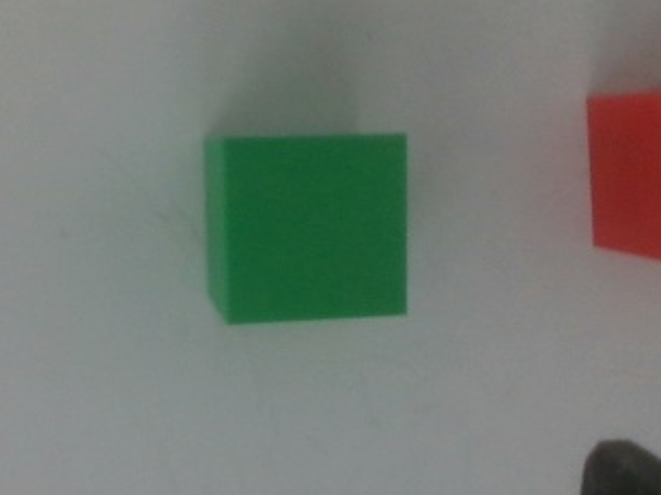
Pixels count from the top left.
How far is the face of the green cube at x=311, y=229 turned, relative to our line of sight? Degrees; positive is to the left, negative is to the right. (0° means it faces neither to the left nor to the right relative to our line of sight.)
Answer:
-12
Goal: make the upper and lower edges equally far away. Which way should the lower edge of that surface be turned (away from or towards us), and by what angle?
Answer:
turn it 2 deg towards us
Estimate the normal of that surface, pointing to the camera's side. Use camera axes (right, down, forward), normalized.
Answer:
x=0.23, y=0.05, z=-0.97
